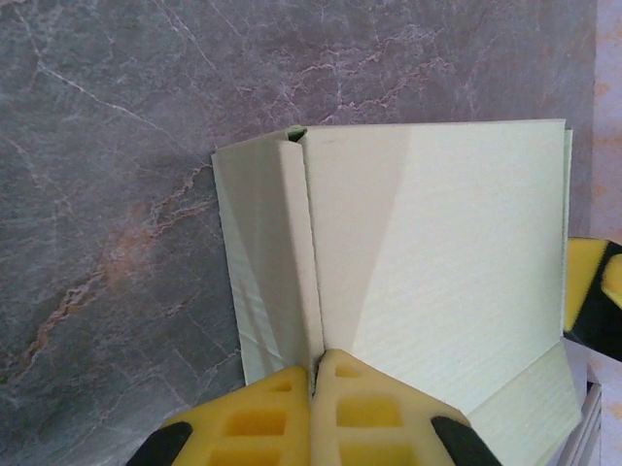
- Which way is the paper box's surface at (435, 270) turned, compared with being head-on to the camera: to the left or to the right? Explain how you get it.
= Normal (right, down, forward): (0.61, 0.08, -0.79)
Result: to the right
